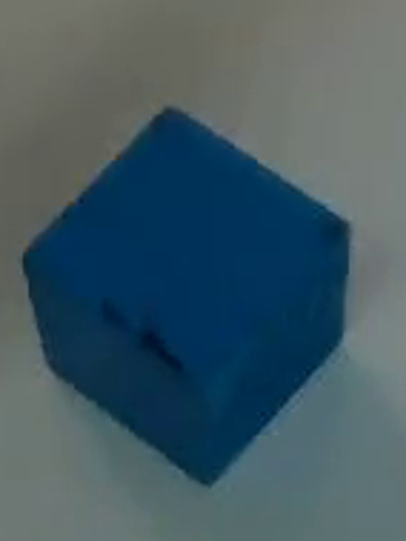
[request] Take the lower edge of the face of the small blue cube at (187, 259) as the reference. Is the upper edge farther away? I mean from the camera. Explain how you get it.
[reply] Normal (right, down, forward): (-0.01, -0.53, -0.85)
Result: yes
